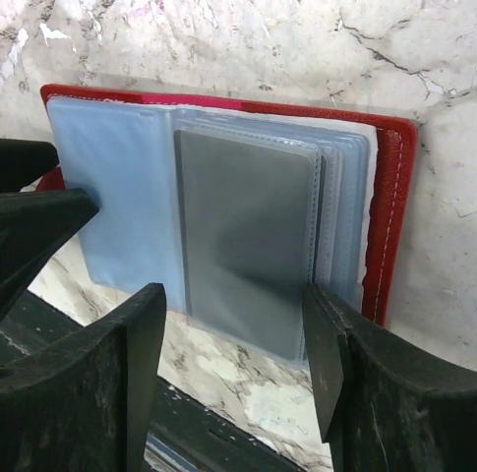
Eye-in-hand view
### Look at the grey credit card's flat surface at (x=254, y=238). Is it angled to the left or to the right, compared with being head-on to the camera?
Left

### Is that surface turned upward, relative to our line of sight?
No

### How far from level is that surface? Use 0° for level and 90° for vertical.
2°

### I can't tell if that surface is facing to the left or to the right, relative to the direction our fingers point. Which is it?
Left

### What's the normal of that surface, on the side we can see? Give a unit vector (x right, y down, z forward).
x=-0.55, y=0.41, z=-0.73

